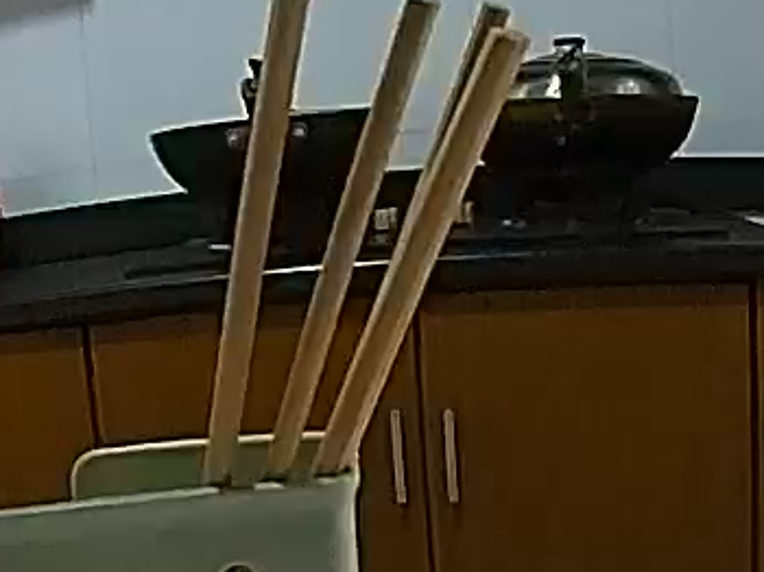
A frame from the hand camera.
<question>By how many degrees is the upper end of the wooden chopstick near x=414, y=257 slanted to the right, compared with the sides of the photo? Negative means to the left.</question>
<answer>22</answer>
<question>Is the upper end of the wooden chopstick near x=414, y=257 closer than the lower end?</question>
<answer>Yes</answer>
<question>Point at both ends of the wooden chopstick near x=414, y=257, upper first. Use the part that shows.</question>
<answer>x=510, y=29 and x=321, y=489</answer>
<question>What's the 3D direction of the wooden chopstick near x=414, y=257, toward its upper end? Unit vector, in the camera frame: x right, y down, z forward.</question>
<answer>(0.34, -0.87, -0.36)</answer>
